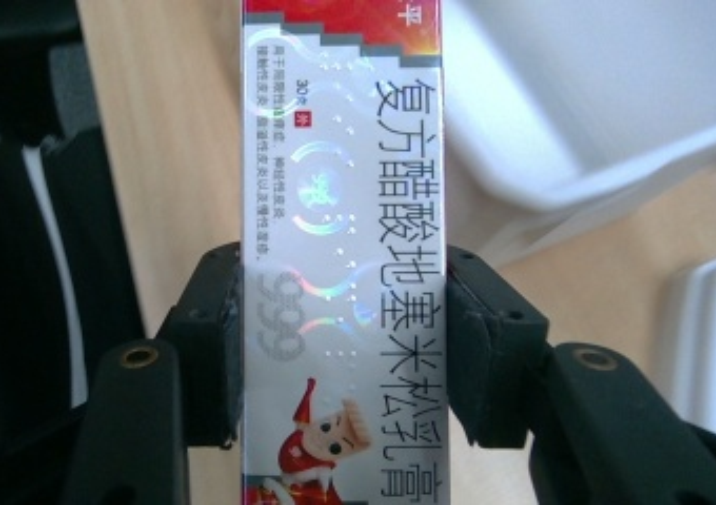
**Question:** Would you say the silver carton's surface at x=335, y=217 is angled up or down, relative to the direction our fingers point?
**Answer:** up

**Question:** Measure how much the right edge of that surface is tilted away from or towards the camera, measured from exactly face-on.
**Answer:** away from the camera by 2°

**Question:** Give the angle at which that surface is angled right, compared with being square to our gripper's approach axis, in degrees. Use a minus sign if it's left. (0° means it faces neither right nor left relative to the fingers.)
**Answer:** -3

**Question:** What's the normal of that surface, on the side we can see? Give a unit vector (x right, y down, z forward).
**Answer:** x=0.09, y=-0.05, z=-0.99

